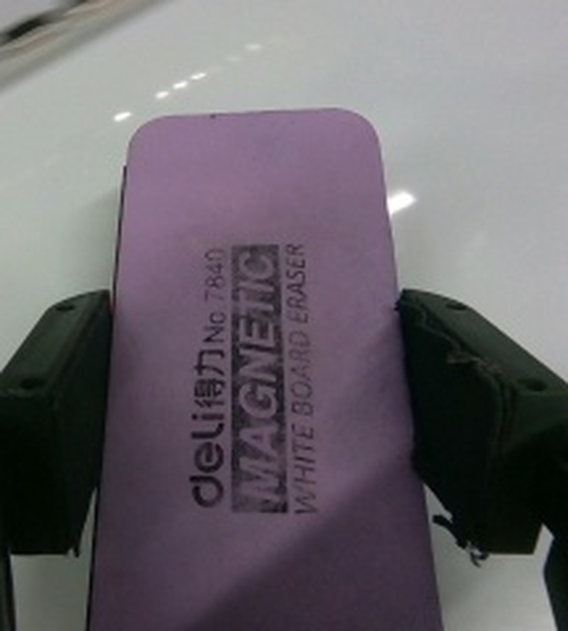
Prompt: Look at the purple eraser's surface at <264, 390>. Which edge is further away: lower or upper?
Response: Upper

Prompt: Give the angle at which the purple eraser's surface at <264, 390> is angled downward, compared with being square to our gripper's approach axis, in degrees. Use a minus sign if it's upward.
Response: -39

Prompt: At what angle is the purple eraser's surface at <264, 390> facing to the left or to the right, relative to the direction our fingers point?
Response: 4° left

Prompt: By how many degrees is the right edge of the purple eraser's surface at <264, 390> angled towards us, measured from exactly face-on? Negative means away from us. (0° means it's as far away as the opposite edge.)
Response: -3

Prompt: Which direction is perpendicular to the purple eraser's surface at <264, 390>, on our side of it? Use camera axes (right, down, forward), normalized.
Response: [0.08, -0.37, -0.92]

